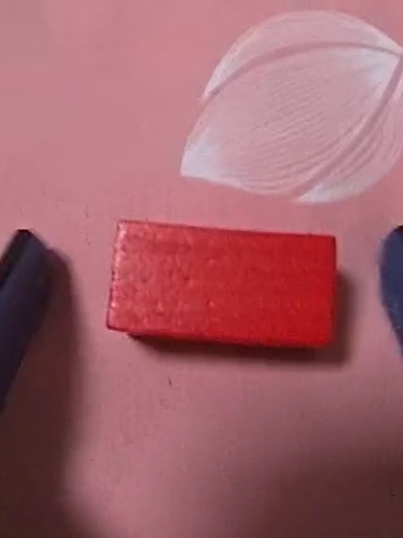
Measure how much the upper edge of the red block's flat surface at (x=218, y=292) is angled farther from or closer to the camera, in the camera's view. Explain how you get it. Normal (right, down, forward): [-0.07, -0.12, -0.99]
Result: 5° farther
